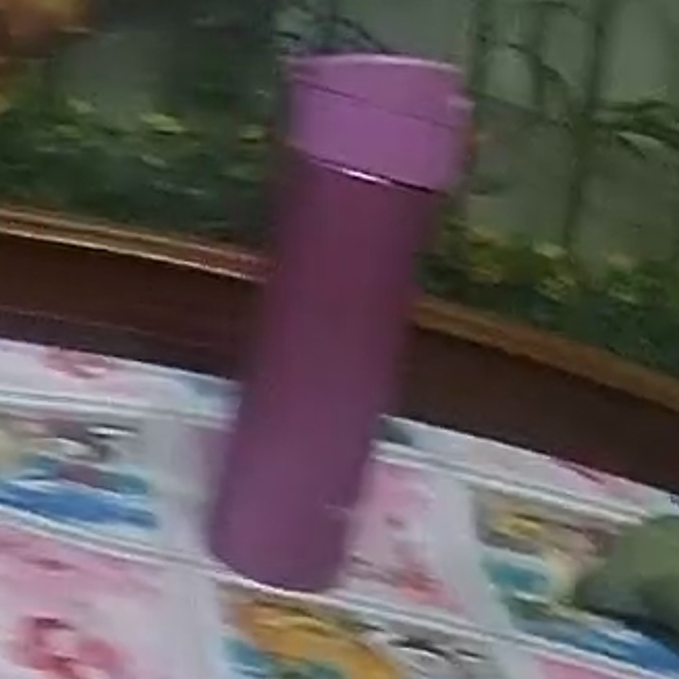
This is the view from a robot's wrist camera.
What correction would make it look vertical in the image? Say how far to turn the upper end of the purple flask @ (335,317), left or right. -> turn it left by 13°
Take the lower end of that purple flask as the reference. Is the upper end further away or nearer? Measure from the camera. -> nearer
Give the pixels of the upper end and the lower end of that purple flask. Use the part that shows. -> (389,47) and (266,587)
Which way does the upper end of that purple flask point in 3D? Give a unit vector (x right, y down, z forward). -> [0.26, -0.95, -0.20]
